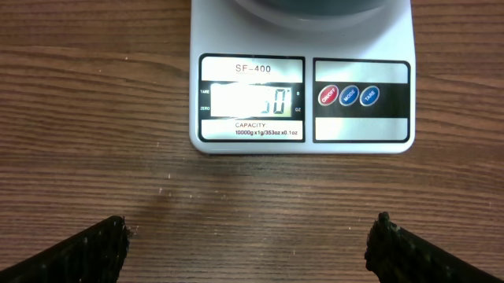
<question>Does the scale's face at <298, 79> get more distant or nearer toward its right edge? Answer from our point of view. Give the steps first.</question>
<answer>Normal (right, down, forward): [0.08, -0.02, -1.00]
Result: more distant</answer>
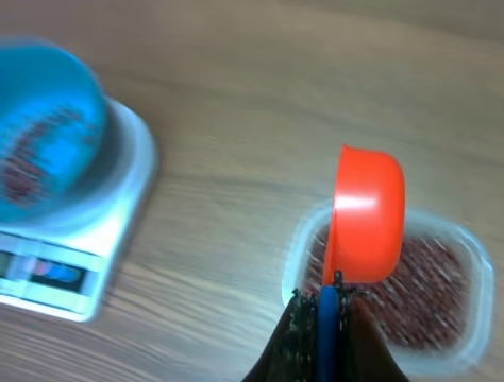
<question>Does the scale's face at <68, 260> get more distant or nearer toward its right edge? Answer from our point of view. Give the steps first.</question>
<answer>Normal (right, down, forward): [-0.27, -0.22, -0.94]
Result: nearer</answer>
